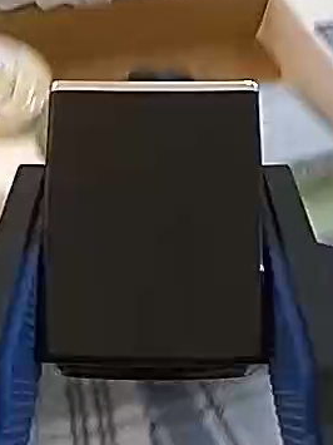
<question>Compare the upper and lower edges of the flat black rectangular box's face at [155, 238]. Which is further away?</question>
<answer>upper</answer>
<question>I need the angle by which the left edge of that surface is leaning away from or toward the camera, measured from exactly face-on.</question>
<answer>away by 3°</answer>
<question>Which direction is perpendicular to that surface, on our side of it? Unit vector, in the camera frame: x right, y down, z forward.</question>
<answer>(-0.04, -0.27, -0.96)</answer>
